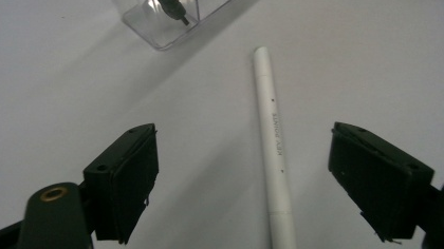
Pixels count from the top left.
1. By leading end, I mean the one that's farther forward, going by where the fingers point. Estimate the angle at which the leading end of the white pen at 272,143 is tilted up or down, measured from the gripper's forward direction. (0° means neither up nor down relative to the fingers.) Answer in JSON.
{"direction": "up", "degrees": 50}
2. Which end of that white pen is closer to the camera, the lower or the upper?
The lower end.
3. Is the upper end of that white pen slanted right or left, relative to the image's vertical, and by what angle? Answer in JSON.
{"direction": "left", "degrees": 7}
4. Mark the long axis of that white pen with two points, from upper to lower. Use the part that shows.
259,47 and 284,248
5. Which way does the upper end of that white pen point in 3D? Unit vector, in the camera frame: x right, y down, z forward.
x=-0.04, y=-0.93, z=0.37
